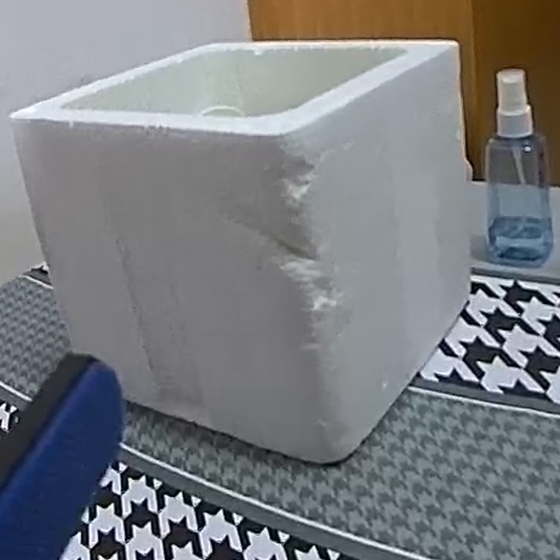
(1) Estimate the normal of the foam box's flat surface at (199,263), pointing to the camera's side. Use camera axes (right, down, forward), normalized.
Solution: (-0.52, 0.46, -0.72)
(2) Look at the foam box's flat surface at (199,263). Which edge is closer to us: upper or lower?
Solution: upper
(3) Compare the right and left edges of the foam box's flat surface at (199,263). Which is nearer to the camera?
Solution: right
